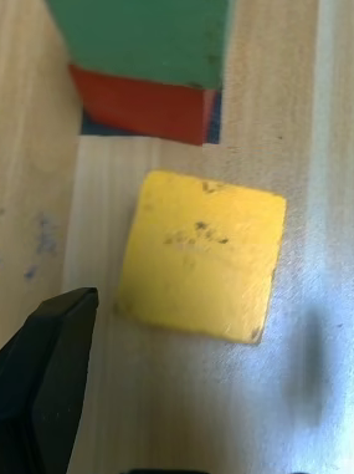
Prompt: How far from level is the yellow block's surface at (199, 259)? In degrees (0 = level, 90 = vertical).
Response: 4 degrees

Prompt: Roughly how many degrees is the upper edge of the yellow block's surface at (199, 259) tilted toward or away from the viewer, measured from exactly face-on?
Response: Away by 8 degrees

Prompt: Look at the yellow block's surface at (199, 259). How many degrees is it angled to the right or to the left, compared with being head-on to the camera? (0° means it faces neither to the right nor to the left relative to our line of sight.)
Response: Left by 4 degrees

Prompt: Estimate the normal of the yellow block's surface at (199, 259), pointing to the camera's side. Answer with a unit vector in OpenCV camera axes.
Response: x=-0.11, y=-0.18, z=-0.98

